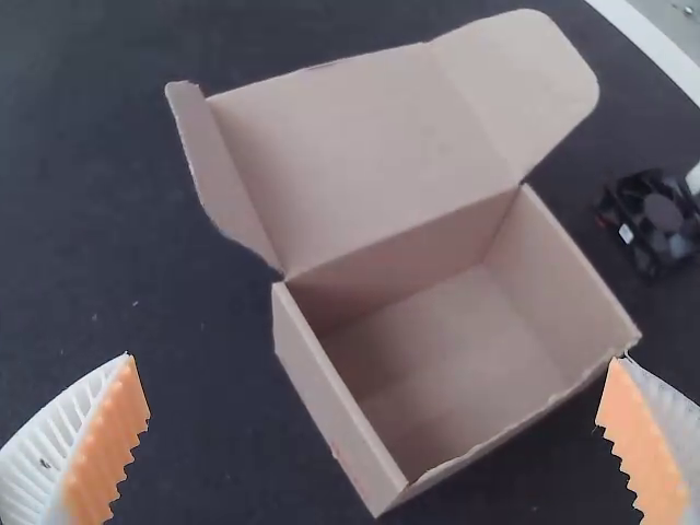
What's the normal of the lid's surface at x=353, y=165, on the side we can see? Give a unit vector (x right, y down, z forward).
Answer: [0.24, -0.39, -0.89]
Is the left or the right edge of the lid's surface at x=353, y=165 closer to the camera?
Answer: the left edge
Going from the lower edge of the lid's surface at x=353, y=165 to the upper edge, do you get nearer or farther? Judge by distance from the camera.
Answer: farther
